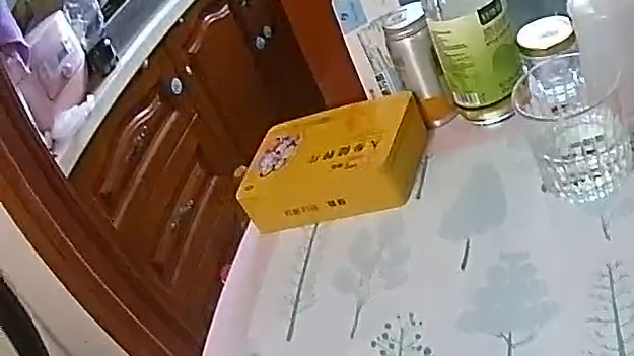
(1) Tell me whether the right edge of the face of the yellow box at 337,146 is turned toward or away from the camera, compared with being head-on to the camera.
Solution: toward
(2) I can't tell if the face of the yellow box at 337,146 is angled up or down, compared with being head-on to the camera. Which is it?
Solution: up
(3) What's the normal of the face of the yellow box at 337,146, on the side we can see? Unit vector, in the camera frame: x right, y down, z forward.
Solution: [-0.49, -0.70, -0.52]
